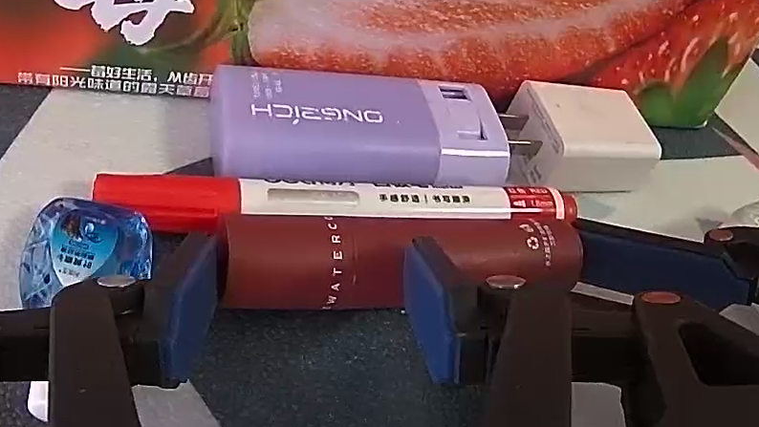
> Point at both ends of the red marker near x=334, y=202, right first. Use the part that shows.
x=576, y=200 and x=92, y=194
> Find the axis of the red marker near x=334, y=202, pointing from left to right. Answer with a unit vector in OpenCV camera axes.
(0.93, 0.00, 0.36)
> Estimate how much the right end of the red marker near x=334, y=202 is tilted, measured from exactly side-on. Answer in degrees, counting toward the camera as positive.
-19
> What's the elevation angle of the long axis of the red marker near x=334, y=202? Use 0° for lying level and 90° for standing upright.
1°
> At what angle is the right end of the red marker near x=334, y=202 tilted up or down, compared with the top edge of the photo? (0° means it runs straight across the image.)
down by 1°
